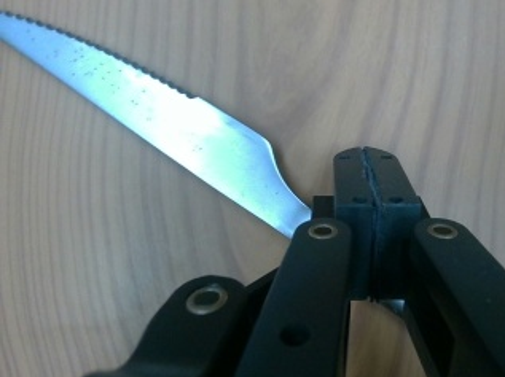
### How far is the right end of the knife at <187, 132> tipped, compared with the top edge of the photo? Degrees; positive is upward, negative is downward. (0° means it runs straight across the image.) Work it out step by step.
Ends: right <310, 215>; left <2, 9>
Result: -34

